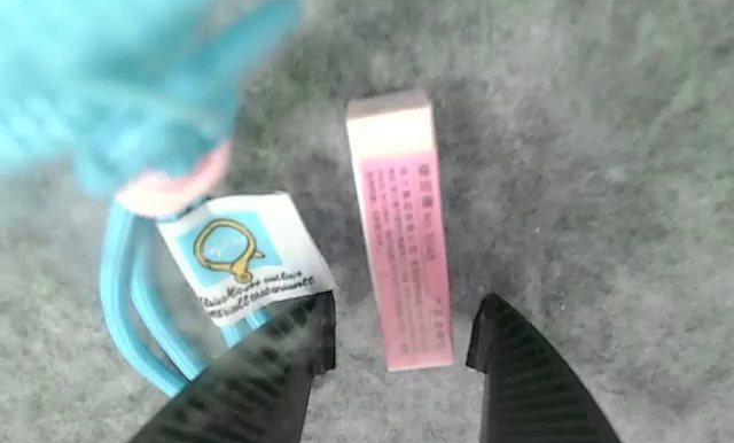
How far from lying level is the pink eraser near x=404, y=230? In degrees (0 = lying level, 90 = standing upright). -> 1°
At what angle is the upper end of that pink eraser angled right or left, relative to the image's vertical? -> left by 7°
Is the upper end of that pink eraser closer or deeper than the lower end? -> closer
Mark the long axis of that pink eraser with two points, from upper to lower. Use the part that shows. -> x=387, y=94 and x=422, y=368
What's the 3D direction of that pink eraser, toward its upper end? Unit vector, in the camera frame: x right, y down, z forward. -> [-0.15, -0.89, -0.43]
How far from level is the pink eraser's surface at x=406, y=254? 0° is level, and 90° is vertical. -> 2°
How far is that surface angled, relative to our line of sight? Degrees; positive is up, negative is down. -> -30
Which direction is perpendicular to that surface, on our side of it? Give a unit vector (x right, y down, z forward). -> [-0.02, 0.45, -0.90]
